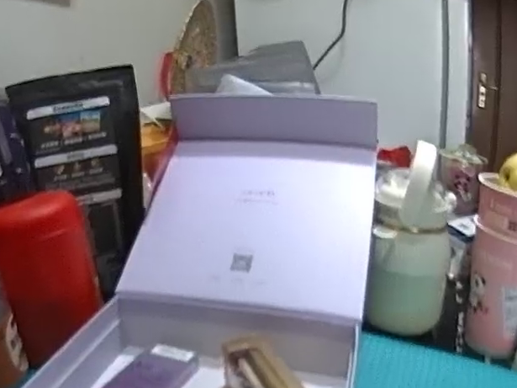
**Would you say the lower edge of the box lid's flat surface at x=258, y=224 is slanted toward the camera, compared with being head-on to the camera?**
yep

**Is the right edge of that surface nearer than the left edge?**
yep

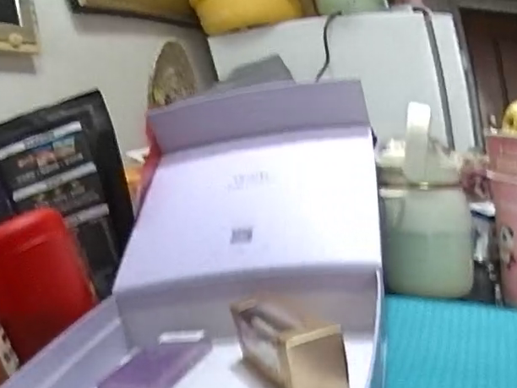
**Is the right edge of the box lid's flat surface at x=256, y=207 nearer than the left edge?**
yep

